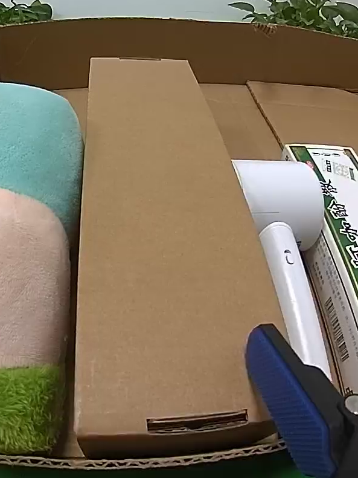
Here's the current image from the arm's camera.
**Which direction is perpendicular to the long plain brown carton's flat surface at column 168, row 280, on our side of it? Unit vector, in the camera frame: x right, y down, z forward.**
x=0.14, y=-0.64, z=-0.75

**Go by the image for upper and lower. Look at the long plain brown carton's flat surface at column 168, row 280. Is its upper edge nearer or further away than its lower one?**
further away

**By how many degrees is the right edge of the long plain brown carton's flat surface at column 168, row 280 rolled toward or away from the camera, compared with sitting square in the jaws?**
0°

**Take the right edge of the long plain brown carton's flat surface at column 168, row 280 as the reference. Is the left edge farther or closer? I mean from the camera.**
closer

